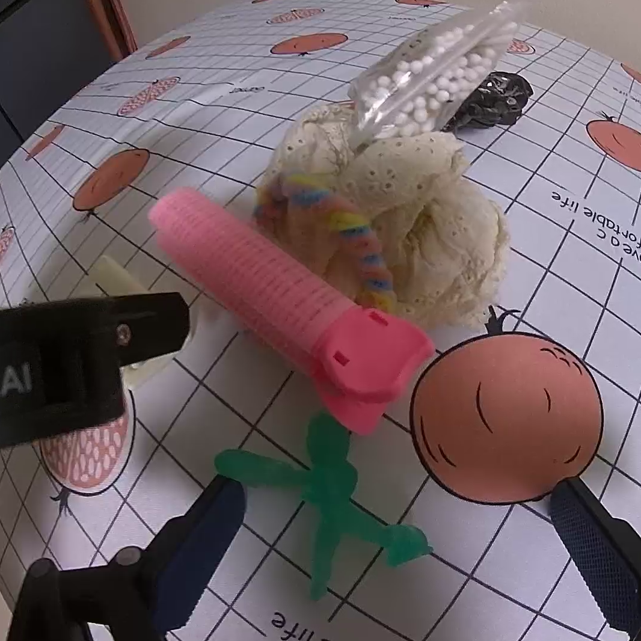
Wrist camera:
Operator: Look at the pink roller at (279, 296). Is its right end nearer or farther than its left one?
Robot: nearer
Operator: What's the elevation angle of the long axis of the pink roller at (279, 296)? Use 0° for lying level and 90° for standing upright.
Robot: 8 degrees
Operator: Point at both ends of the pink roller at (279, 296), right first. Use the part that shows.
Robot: (399, 396) and (162, 195)
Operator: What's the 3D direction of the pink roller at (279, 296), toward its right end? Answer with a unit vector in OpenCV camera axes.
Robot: x=0.73, y=0.61, z=-0.31
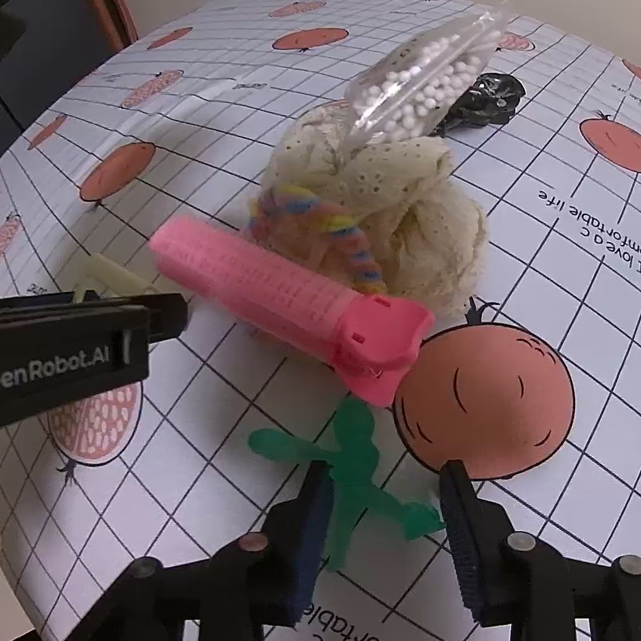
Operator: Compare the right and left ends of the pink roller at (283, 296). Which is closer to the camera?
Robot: right
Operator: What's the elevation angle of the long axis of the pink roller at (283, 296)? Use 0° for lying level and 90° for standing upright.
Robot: 2 degrees
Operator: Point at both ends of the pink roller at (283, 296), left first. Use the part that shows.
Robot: (155, 229) and (411, 366)
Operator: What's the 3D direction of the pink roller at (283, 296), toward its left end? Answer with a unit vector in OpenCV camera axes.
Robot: x=-0.82, y=-0.45, z=0.35
